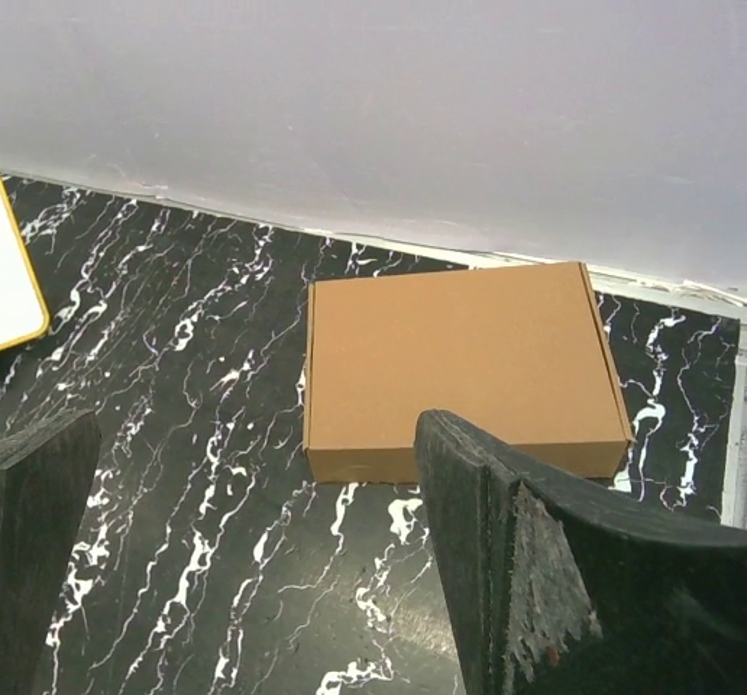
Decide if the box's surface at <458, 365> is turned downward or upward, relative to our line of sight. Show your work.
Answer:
Normal (right, down, forward): (-0.07, -0.52, -0.85)
Result: Up.
